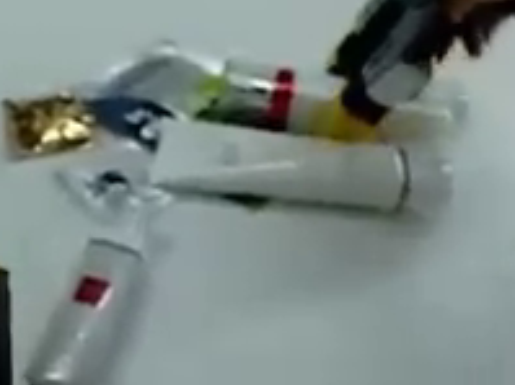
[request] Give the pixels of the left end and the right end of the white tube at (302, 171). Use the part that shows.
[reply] (155, 150) and (449, 186)
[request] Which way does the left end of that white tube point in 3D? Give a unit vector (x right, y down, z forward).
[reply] x=-0.99, y=-0.13, z=0.01
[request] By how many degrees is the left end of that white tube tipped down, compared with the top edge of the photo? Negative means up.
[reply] -7
